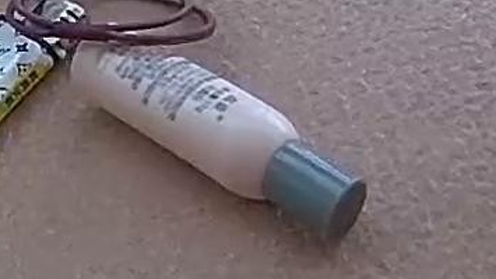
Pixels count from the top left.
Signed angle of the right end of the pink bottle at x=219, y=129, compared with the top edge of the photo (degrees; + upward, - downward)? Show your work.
Ends: right x=358, y=216; left x=75, y=52
Result: -30
